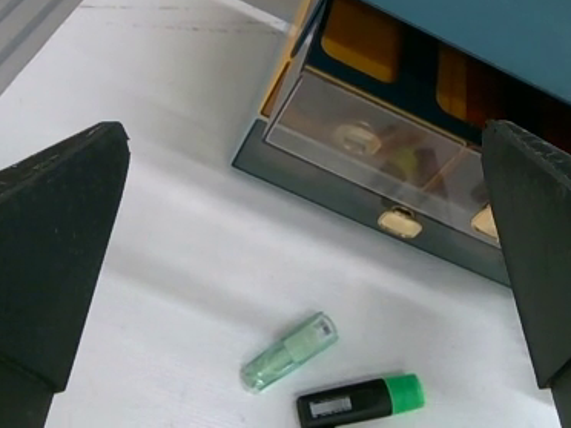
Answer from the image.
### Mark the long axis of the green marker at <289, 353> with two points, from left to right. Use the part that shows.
<244, 384> and <332, 323>

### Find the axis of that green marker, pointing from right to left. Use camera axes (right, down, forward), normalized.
x=-0.78, y=0.39, z=-0.50

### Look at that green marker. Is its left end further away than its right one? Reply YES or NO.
NO

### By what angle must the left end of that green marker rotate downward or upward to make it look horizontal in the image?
turn it 35 degrees up

